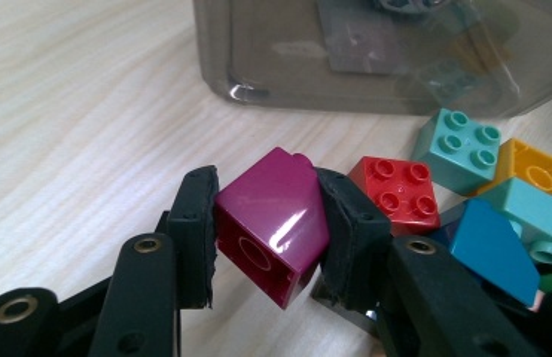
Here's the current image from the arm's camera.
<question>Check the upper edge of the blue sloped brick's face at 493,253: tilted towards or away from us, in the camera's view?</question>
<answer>Away from us.</answer>
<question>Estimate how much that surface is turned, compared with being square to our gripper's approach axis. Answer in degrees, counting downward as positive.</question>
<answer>-45</answer>
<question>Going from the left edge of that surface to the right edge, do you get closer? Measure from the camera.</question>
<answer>No.</answer>
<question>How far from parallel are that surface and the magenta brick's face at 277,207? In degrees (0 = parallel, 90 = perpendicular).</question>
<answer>13°.</answer>
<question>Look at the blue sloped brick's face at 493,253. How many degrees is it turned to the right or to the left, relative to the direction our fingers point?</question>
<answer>To the right by 6°.</answer>
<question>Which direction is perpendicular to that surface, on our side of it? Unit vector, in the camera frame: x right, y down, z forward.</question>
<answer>(0.18, -0.46, -0.87)</answer>
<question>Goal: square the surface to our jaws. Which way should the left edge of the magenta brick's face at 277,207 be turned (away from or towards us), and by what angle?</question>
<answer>Turn it away from us by 3°.</answer>
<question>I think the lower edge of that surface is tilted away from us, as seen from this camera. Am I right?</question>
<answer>No.</answer>
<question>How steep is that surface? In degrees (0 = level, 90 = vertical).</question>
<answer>14°.</answer>
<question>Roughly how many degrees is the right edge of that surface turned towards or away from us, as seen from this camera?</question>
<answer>Away from us by 11°.</answer>
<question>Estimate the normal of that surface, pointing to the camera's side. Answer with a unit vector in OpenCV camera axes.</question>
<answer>(0.15, -0.65, -0.75)</answer>
